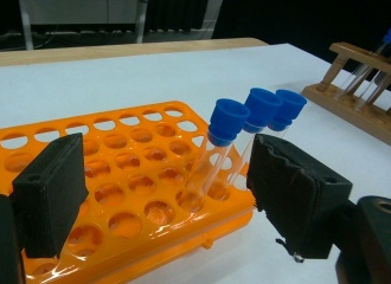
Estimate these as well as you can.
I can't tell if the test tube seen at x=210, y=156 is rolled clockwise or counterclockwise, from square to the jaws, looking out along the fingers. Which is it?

Clockwise.

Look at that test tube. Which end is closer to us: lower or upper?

The upper end.

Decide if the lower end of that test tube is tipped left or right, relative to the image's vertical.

Left.

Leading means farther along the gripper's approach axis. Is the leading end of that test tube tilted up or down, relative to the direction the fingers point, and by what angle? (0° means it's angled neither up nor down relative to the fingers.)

Down by 65°.

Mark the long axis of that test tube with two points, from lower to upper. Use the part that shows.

x=186, y=210 and x=235, y=101

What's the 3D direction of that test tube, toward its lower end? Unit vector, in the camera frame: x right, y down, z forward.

[-0.27, 0.73, 0.63]

